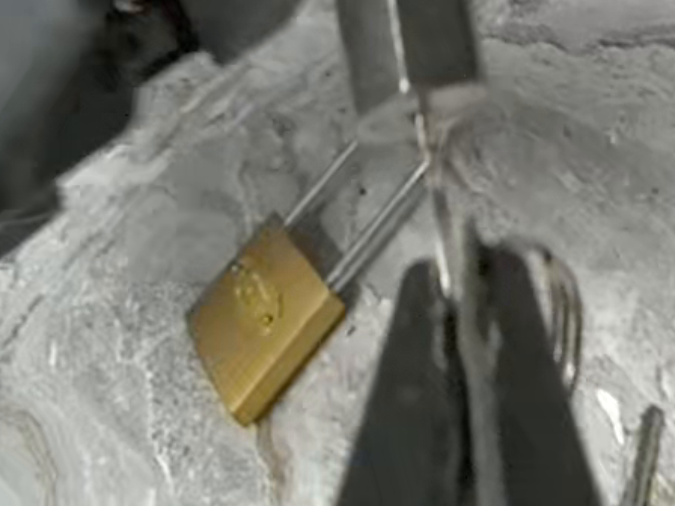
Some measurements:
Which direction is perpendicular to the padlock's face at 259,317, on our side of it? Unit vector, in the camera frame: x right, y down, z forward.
[-0.58, -0.48, -0.66]
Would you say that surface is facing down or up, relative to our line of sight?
up
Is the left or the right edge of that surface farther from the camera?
left
